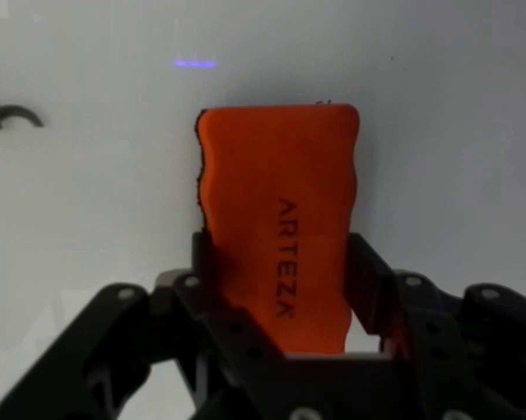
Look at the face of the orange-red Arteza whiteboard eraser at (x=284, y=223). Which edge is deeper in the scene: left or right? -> right
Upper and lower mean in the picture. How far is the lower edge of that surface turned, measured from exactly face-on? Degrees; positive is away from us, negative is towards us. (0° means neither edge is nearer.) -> 14
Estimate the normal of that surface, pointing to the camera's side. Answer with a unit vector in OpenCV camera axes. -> x=0.20, y=0.21, z=-0.96
